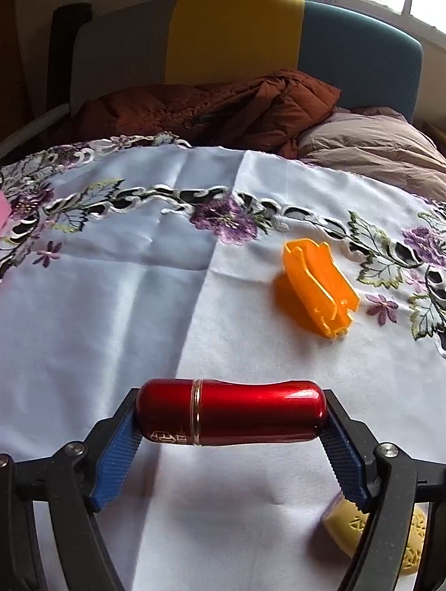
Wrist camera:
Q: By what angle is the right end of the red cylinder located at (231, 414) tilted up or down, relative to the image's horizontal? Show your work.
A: Ends: right (326, 412); left (135, 409)
Result: down by 1°
